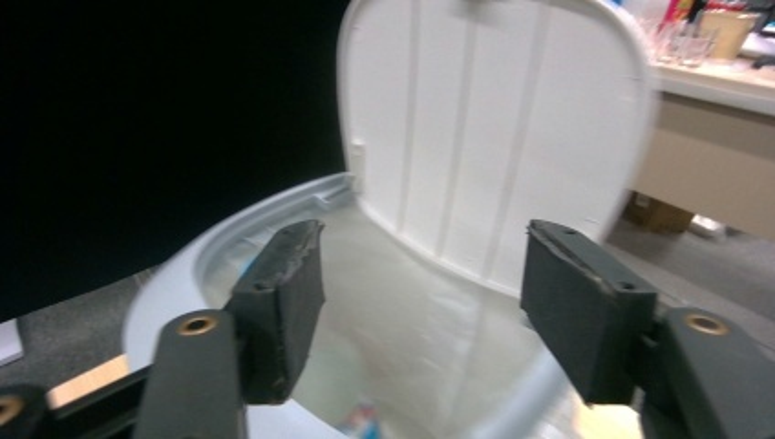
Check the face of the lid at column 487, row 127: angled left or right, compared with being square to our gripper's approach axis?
Left.
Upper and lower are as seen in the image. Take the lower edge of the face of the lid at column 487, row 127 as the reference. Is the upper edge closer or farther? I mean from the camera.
Closer.
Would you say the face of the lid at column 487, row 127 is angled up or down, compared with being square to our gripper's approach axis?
Down.
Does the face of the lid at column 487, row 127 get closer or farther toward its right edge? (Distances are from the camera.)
Closer.
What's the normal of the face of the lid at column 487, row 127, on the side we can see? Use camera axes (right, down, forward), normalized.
[-0.68, 0.41, -0.61]
